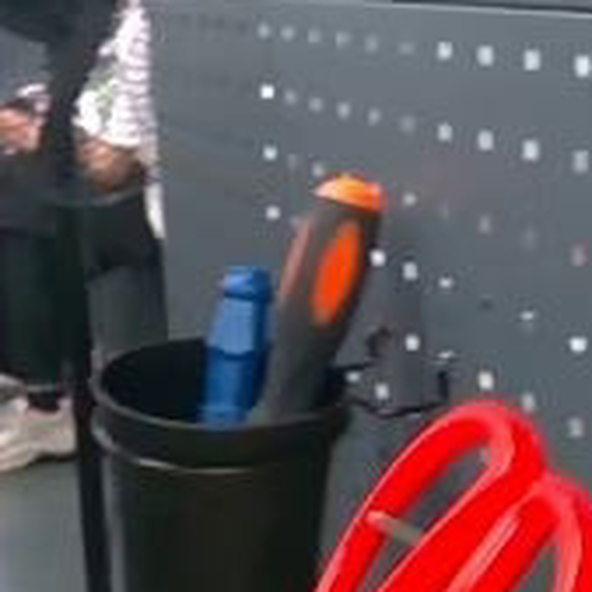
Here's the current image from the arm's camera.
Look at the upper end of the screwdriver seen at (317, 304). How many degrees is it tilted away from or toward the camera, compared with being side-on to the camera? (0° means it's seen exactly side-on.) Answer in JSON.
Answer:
{"direction": "none", "degrees": 0}
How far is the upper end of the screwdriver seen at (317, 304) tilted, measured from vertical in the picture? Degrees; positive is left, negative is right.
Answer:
-17
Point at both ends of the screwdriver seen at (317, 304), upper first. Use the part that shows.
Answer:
(356, 178) and (279, 430)
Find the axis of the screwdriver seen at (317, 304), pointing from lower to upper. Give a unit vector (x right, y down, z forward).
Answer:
(0.29, -0.96, 0.00)
